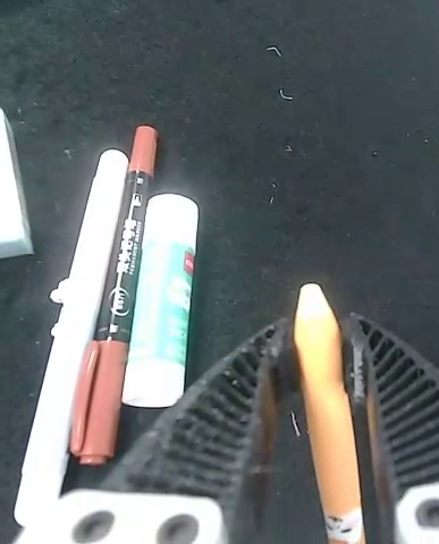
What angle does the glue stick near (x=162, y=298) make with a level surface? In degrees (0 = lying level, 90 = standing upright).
0°
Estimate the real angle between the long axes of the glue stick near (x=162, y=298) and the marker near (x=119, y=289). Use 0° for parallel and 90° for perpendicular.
3°
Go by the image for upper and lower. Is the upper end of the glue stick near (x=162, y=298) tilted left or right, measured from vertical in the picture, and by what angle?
4° right
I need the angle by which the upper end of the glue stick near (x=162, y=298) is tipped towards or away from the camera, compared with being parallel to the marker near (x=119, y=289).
1° towards the camera
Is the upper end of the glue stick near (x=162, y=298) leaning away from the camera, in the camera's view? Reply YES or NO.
YES
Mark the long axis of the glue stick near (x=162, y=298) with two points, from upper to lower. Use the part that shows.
(x=170, y=194) and (x=154, y=407)
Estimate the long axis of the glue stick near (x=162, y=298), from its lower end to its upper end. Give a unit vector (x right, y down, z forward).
[0.02, -0.90, 0.43]
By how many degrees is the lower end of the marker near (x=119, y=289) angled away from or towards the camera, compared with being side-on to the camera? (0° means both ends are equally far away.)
26° towards the camera
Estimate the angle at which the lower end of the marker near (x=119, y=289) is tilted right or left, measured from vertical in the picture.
10° left
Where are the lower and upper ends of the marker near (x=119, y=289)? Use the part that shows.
(x=87, y=464) and (x=149, y=126)
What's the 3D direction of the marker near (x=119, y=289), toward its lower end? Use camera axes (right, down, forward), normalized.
[-0.07, 0.89, -0.45]
